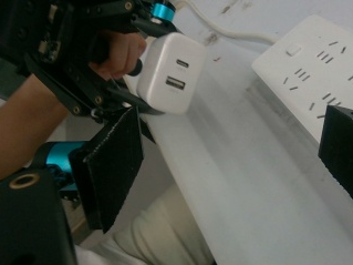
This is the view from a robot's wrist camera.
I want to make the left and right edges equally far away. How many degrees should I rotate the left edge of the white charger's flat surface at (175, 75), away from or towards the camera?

turn it away from the camera by 8°

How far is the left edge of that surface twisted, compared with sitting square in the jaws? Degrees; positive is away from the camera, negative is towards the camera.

-16

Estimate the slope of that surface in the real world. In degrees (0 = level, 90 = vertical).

66°

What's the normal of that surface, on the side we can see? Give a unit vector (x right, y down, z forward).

[0.15, 0.24, -0.96]

